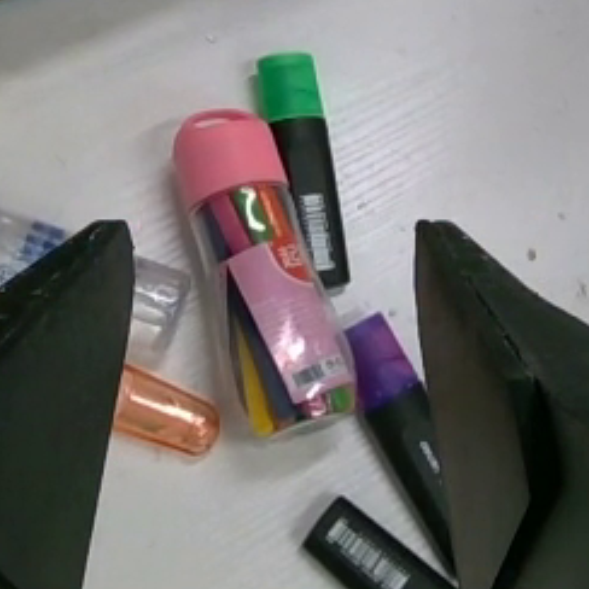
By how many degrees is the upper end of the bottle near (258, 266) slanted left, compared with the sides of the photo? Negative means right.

17

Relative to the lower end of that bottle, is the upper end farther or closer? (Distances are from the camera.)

farther

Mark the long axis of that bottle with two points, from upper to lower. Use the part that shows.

(212, 109) and (307, 429)

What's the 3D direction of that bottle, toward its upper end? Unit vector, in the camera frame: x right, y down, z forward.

x=-0.29, y=-0.92, z=0.26

